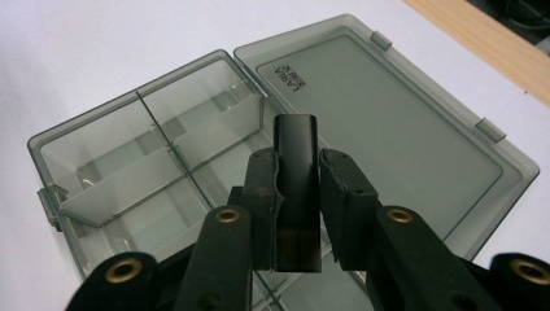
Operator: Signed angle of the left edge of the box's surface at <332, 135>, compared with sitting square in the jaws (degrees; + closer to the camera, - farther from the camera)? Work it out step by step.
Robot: Normal (right, down, forward): [0.04, -0.43, -0.90]
Line between the fingertips: [1.00, 0.01, 0.01]
Result: 2
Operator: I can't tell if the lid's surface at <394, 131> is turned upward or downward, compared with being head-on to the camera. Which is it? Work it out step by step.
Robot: Normal (right, down, forward): [0.05, -0.44, -0.90]
Result: Up
